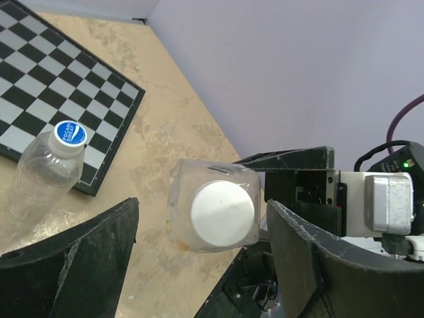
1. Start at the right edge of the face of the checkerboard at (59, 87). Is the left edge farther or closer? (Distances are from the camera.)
closer
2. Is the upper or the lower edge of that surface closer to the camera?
lower
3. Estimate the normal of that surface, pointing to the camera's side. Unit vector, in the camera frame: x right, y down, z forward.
[0.65, -0.47, -0.60]
